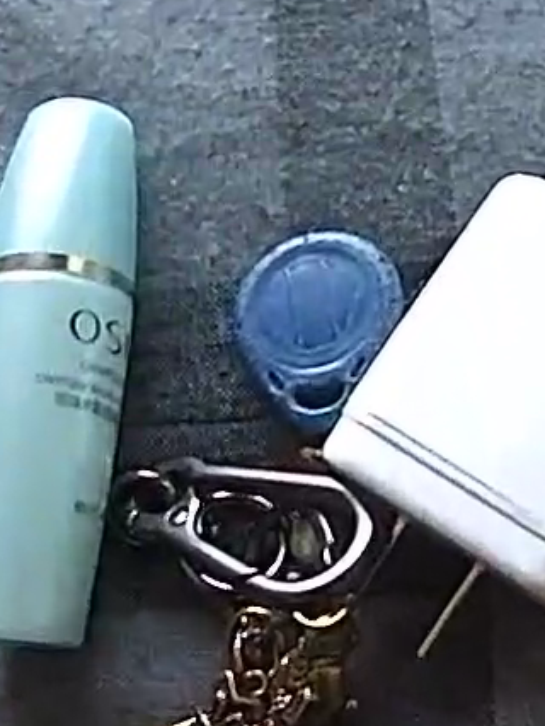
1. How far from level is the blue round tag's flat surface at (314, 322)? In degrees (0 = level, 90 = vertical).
8 degrees
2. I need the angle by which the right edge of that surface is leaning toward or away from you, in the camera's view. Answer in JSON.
{"direction": "toward", "degrees": 19}
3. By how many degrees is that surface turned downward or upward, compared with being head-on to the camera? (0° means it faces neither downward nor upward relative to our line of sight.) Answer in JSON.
{"direction": "up", "degrees": 28}
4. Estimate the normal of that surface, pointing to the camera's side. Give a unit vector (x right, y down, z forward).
x=-0.32, y=-0.42, z=-0.85
